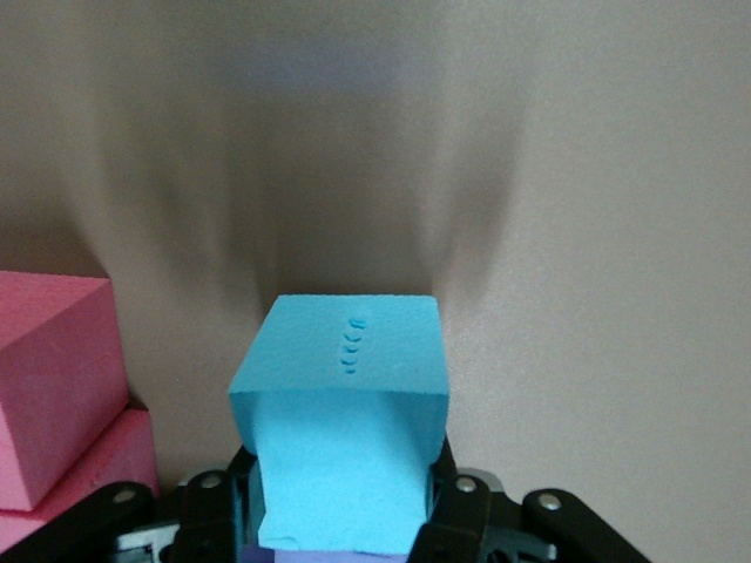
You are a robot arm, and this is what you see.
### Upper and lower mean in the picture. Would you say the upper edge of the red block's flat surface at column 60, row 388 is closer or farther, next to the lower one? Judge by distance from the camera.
closer

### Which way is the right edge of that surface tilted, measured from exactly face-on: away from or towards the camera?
away

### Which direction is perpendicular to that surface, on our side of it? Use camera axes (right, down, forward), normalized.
[1.00, 0.08, -0.03]

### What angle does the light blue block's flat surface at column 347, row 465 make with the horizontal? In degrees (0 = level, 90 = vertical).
2 degrees

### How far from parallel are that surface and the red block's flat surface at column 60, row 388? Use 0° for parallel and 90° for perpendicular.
89 degrees

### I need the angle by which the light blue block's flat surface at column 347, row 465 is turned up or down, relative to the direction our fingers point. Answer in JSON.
{"direction": "down", "degrees": 18}

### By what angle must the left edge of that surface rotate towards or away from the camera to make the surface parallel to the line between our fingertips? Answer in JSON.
{"turn": "towards", "degrees": 2}

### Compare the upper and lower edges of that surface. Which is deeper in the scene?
lower

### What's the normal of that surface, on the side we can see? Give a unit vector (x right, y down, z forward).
[-0.04, 0.38, -0.92]

